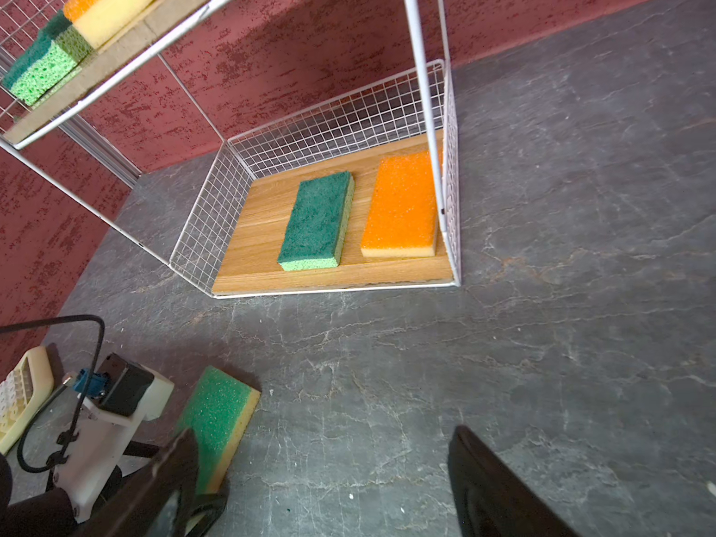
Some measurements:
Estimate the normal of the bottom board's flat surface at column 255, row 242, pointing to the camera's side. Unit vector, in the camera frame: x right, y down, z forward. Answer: (-0.33, -0.53, -0.78)
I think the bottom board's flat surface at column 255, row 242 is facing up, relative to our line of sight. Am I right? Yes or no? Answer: yes
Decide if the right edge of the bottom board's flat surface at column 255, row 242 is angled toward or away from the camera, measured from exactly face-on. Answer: toward
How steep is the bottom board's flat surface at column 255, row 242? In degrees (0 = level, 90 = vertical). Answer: 1 deg
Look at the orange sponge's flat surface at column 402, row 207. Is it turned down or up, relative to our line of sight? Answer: up
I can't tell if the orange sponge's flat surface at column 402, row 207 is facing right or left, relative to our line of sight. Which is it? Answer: left
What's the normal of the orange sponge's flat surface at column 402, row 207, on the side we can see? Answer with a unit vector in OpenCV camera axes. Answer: (-0.36, -0.51, -0.78)
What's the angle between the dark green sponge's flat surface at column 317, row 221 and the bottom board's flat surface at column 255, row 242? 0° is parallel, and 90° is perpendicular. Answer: 1 deg
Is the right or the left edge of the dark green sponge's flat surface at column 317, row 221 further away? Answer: left
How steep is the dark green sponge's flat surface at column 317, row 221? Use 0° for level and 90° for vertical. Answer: 2 deg
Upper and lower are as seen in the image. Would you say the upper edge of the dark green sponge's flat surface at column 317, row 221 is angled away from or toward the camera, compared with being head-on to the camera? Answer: away
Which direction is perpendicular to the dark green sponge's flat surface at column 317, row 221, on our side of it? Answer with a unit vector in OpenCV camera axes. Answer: (-0.35, -0.54, -0.77)
